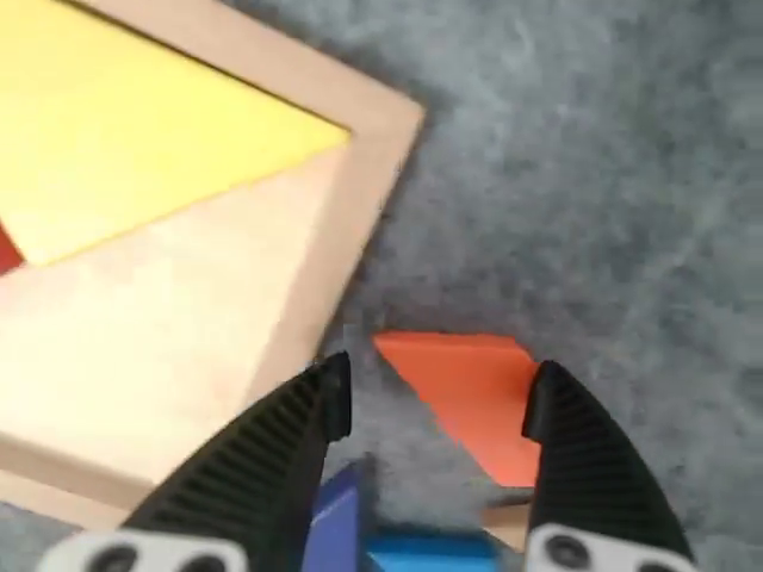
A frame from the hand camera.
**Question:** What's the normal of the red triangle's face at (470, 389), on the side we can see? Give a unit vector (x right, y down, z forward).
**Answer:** [-0.01, 0.44, -0.90]

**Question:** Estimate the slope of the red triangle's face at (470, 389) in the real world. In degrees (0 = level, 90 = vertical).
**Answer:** 6 degrees

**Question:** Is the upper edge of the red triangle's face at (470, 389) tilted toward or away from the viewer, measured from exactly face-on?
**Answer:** Toward the viewer

